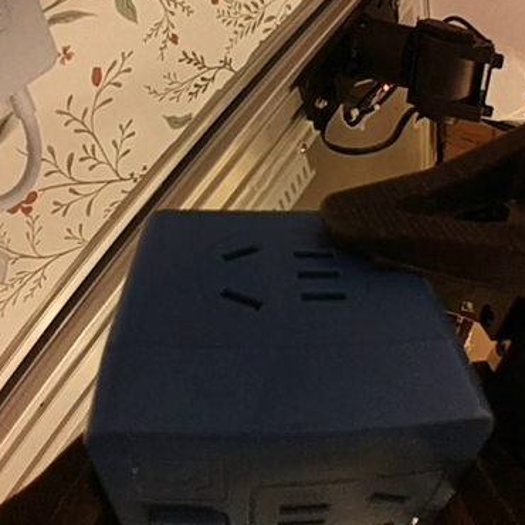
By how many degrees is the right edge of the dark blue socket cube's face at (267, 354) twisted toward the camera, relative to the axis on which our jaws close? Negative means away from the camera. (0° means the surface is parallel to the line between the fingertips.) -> -2
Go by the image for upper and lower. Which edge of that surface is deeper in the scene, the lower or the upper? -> upper
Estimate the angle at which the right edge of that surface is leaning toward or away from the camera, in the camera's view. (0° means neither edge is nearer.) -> away by 1 deg
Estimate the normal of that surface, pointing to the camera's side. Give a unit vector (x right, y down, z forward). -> (0.01, -0.78, -0.62)
